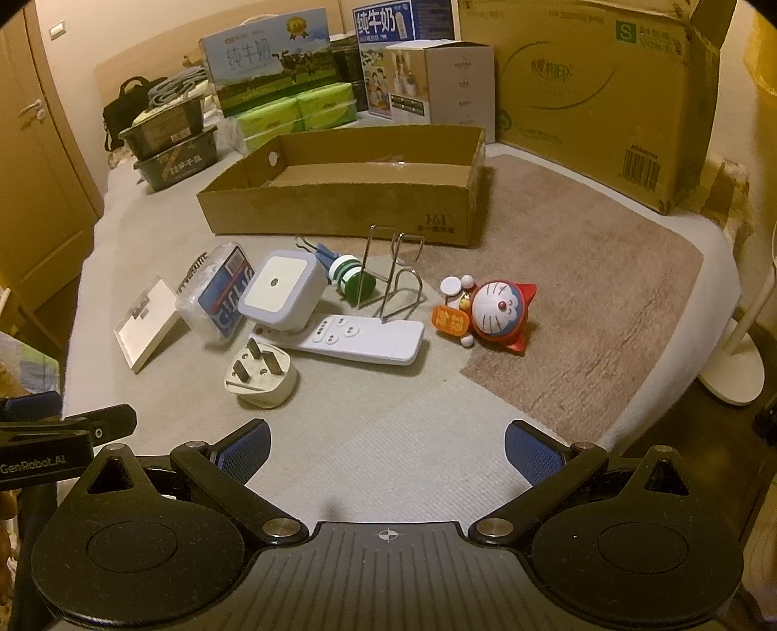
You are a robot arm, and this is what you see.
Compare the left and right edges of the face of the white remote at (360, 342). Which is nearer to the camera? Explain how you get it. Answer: Normal (right, down, forward): [-0.17, -0.70, -0.69]
Result: Right
